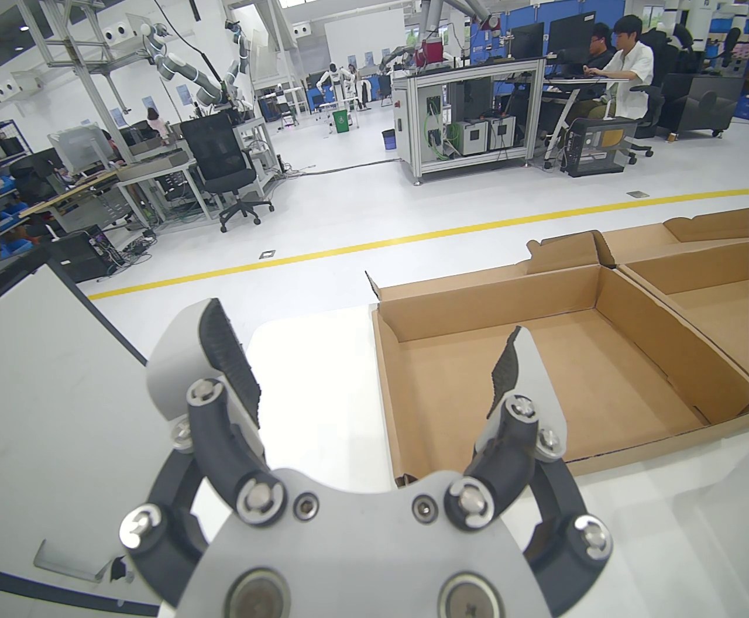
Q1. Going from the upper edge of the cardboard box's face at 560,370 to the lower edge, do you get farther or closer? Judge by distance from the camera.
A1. Closer.

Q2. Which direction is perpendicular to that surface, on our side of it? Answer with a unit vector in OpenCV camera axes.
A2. x=-0.15, y=-0.77, z=-0.62

